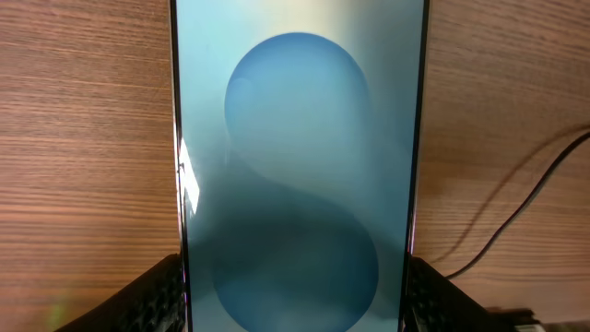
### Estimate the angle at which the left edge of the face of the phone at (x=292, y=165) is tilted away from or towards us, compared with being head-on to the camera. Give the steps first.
Normal (right, down, forward): x=0.07, y=0.14, z=-0.99
Result: 4 deg towards.

